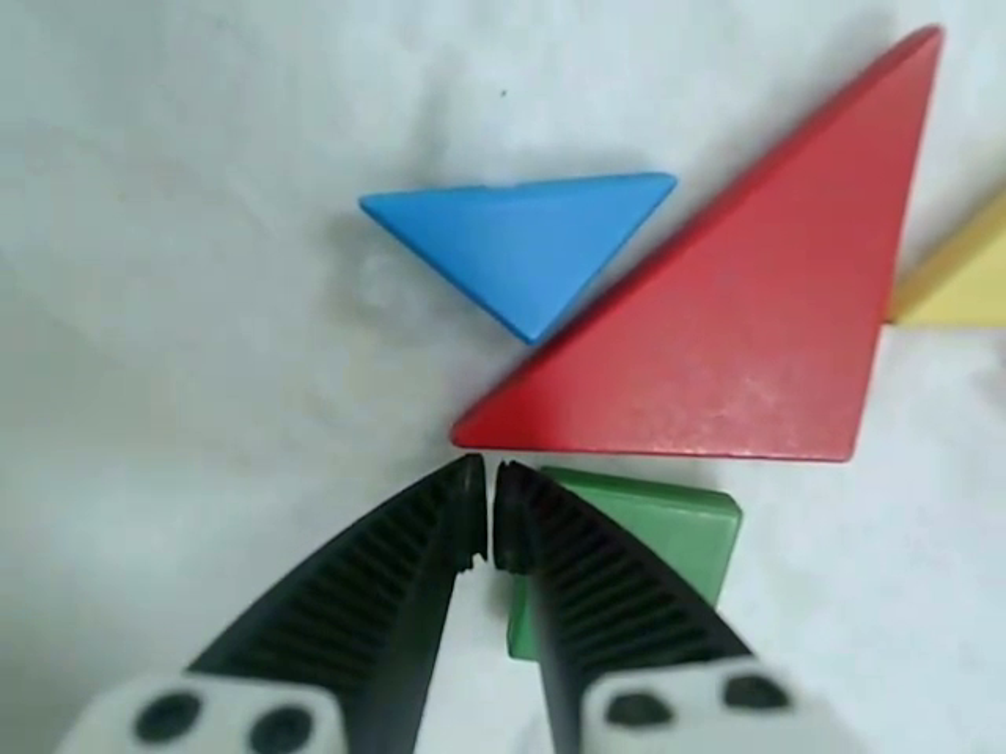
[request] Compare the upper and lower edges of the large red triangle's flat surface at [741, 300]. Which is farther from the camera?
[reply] Lower
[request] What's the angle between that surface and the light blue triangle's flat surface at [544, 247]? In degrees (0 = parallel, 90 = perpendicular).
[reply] 7°
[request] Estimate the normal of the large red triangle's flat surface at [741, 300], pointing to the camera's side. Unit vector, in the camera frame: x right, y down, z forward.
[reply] (0.04, 0.29, -0.96)
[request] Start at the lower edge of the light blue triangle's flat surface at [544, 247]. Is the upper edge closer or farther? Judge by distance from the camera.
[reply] Closer
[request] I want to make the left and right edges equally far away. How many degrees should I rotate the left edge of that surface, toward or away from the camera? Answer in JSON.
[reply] {"turn": "away", "degrees": 12}
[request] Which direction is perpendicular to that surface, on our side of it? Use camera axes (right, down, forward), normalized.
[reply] (0.15, 0.33, -0.93)
